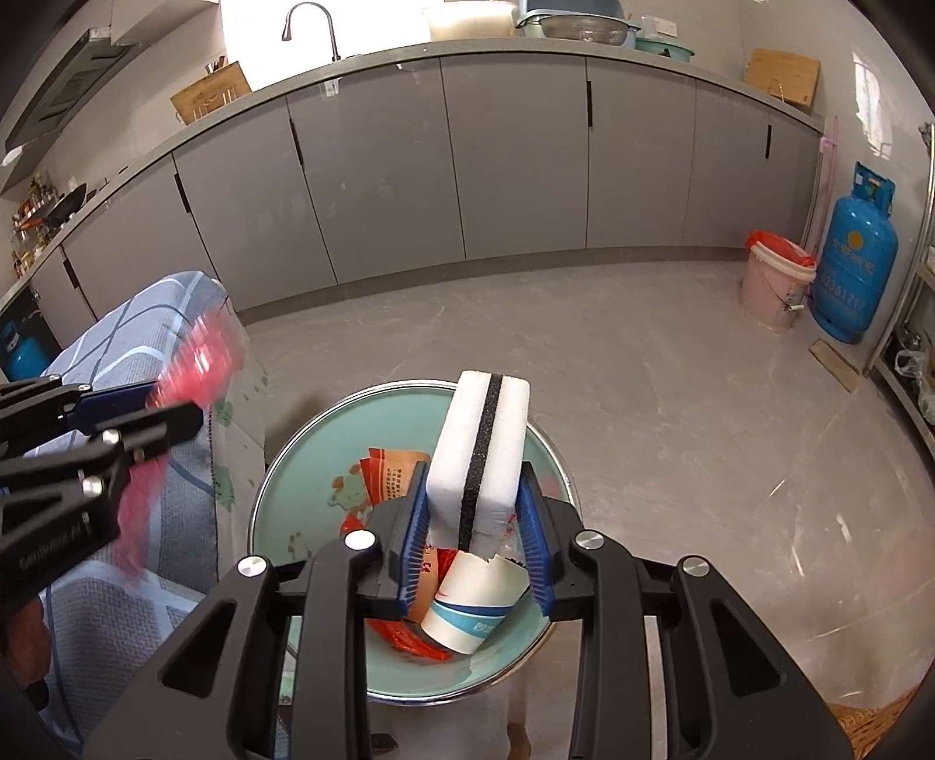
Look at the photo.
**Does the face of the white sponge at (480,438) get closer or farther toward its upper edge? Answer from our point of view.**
Farther.

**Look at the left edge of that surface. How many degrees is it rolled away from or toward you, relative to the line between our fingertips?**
2° toward me.

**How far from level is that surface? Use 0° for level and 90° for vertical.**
9°.

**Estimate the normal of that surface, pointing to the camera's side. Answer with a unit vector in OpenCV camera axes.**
[0.04, -0.74, -0.67]

